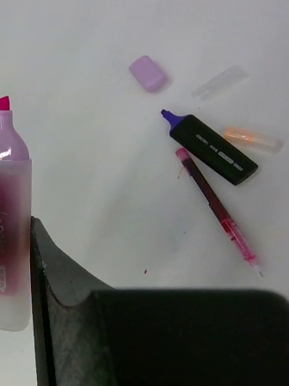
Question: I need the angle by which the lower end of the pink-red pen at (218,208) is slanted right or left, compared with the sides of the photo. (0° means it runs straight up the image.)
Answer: 33 degrees right

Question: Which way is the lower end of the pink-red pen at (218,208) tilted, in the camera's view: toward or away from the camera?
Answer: toward

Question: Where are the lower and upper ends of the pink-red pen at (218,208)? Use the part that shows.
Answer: (262,275) and (179,149)

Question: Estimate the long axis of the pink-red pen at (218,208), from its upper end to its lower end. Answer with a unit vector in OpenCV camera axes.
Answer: (0.41, 0.83, -0.37)

